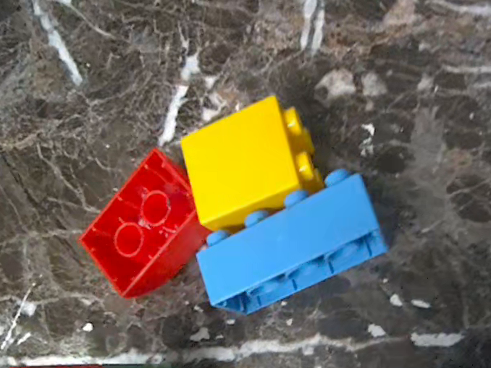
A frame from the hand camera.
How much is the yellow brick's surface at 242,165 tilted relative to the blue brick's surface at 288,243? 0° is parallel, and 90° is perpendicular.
0 degrees
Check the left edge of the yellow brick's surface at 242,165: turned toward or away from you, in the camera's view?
away
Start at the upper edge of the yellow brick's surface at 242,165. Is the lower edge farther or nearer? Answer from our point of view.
nearer
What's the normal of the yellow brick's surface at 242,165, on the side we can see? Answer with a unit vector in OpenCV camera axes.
(-0.37, -0.30, -0.88)
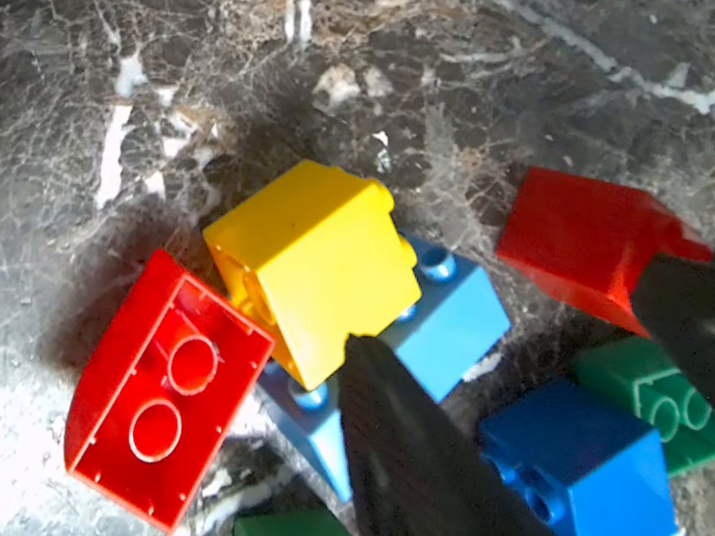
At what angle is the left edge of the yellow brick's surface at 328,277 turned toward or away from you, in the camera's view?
toward by 35 degrees
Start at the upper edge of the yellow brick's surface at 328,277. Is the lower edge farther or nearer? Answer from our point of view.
farther
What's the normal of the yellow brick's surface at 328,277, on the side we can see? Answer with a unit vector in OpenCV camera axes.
(0.59, 0.28, -0.76)
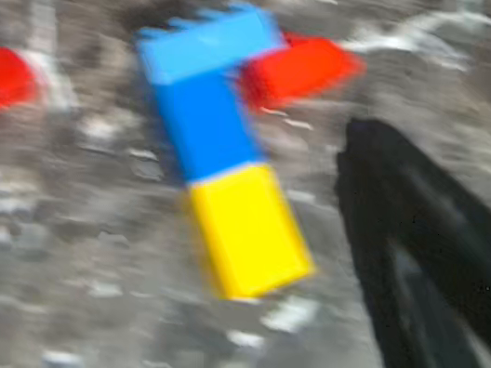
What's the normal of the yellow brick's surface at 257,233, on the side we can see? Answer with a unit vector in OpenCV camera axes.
(0.33, -0.15, -0.93)
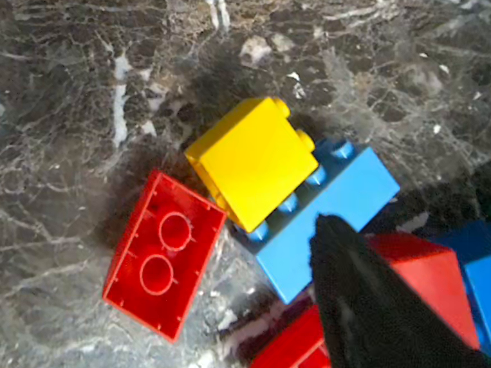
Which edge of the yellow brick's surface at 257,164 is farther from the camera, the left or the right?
right
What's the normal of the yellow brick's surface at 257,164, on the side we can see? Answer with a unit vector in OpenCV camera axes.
(0.31, 0.12, -0.94)
